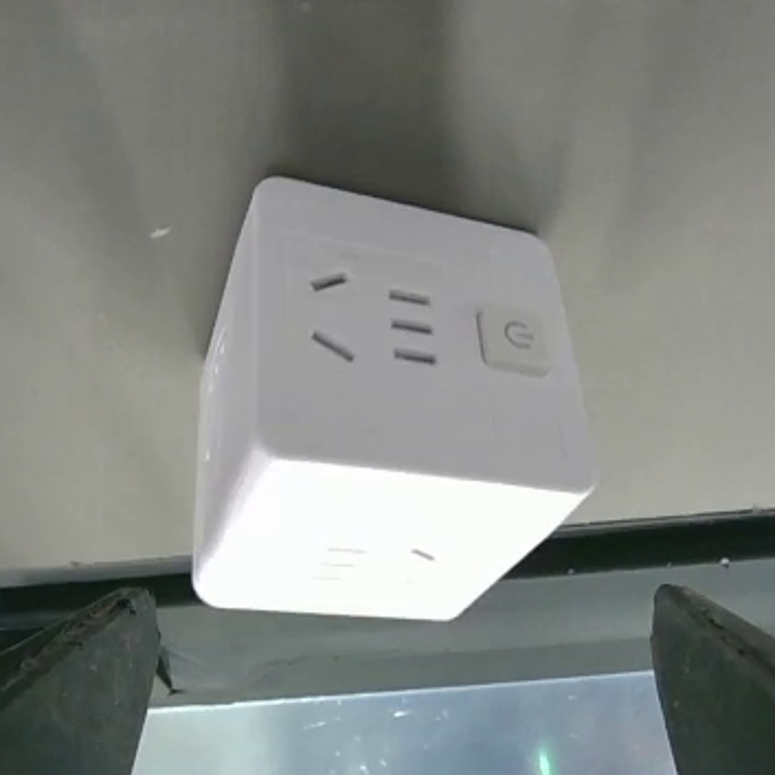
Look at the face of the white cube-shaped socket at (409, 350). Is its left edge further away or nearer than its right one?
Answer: Nearer
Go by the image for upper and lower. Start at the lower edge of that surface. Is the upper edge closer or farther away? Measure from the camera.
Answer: Farther away
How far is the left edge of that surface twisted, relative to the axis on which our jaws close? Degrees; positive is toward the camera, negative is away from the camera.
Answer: 21
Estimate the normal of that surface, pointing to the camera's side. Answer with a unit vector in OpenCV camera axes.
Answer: (0.33, -0.53, -0.78)
